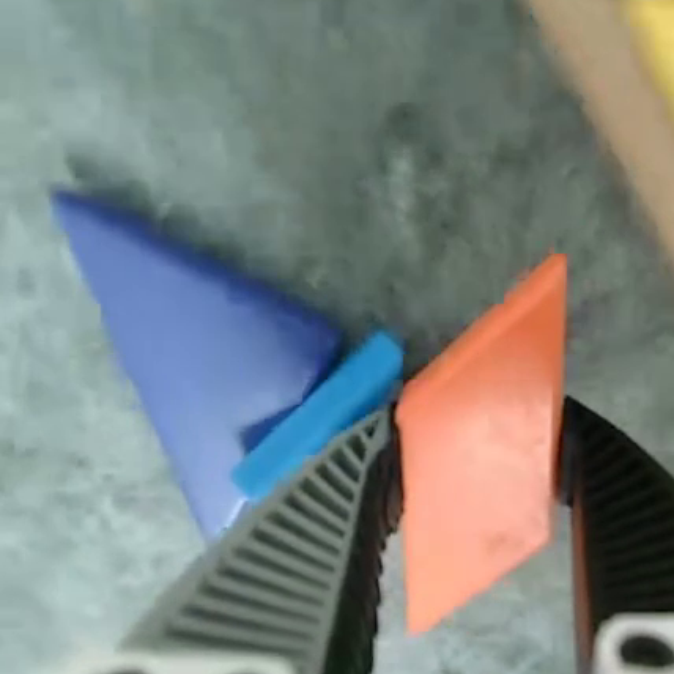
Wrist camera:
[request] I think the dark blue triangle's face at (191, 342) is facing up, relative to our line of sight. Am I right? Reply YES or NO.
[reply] NO
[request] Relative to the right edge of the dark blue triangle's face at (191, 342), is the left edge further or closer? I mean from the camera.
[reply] further
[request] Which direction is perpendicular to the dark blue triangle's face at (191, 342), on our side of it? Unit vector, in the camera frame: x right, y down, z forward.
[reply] x=-0.12, y=0.36, z=-0.92
